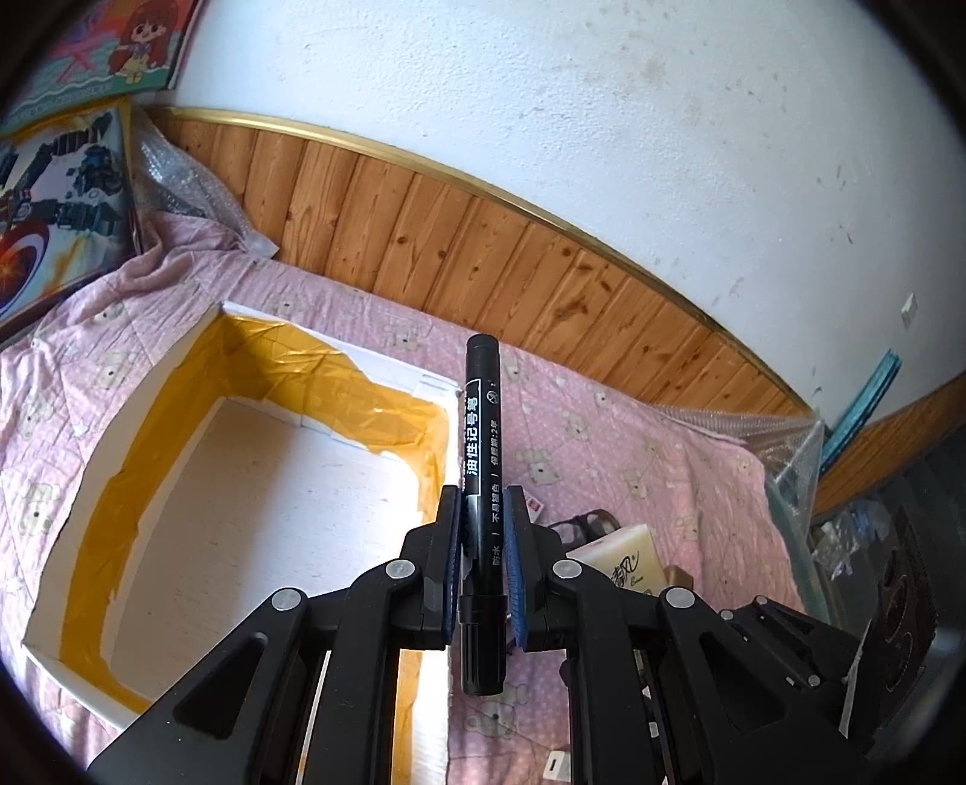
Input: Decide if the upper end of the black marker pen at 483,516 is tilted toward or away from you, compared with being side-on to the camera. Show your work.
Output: Ends: upper 483,334; lower 482,696
Axis, lower to upper (right, down, forward): (0.00, -0.85, 0.52)
Result: Away
